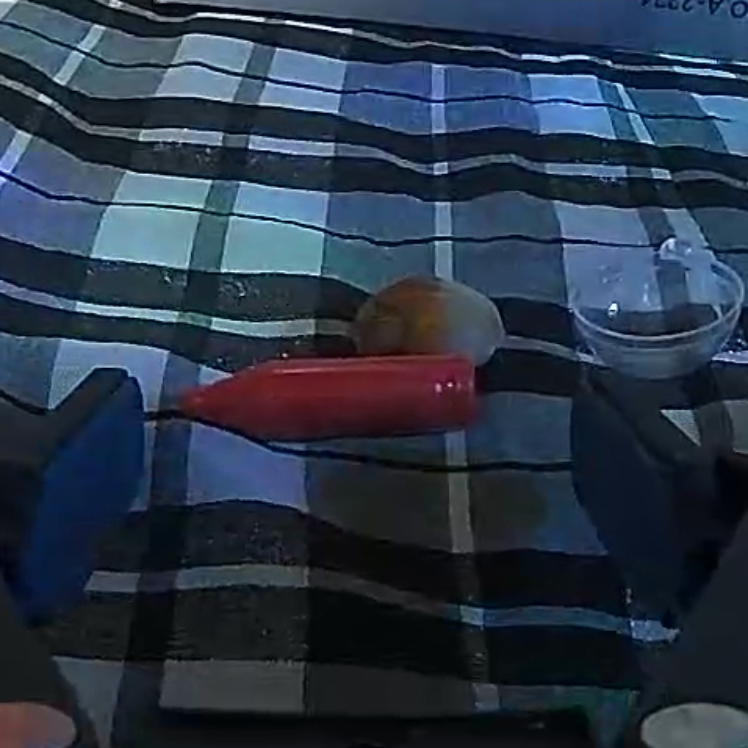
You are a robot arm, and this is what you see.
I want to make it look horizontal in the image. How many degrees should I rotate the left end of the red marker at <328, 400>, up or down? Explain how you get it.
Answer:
Ends: left <179, 407>; right <477, 389>
Result: Turn it 3 deg up.
